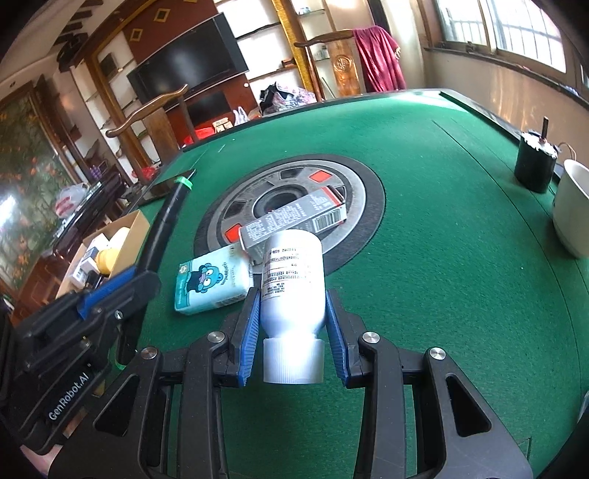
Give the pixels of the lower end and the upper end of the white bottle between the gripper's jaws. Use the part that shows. (294, 383) and (292, 229)
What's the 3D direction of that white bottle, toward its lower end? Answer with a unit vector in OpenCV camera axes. [0.02, 0.87, -0.50]
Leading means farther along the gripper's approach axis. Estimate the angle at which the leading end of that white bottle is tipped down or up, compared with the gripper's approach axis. 46 degrees up.
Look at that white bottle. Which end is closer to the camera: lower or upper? Lower.
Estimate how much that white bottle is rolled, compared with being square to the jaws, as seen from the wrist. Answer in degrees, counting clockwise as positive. -1
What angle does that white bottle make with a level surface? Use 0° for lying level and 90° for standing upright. 14 degrees.
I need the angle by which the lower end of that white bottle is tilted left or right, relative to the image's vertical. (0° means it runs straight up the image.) 1 degree right.
